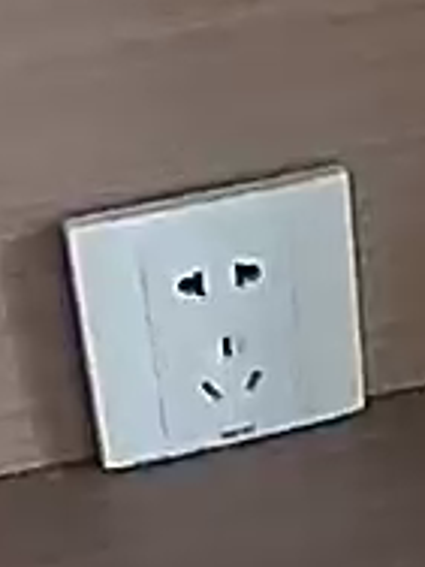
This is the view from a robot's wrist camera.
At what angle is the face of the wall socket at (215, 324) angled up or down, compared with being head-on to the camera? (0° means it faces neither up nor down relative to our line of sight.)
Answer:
down by 29 deg
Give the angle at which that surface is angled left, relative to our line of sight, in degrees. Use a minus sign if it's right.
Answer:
-16
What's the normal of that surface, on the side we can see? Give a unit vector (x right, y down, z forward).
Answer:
x=0.24, y=0.46, z=-0.86
